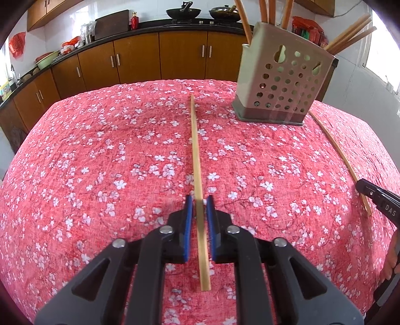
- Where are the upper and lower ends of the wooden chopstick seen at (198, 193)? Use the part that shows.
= (192, 94) and (206, 290)
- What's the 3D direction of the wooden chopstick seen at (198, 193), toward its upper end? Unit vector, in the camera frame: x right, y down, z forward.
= (-0.07, -0.78, 0.63)
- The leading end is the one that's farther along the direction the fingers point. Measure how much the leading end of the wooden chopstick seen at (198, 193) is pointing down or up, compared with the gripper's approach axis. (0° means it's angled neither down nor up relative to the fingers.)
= up by 36 degrees
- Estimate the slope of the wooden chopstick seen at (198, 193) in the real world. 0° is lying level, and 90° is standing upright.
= 0 degrees
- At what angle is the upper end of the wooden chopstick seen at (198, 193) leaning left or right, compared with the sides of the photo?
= left by 4 degrees
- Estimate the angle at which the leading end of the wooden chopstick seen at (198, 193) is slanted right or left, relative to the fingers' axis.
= left by 4 degrees
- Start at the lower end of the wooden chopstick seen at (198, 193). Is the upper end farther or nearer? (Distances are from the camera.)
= farther
